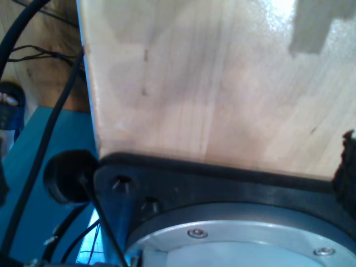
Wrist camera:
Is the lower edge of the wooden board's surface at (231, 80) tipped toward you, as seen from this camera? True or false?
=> False
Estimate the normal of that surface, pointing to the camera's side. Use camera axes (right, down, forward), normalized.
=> [-0.12, 0.69, -0.71]
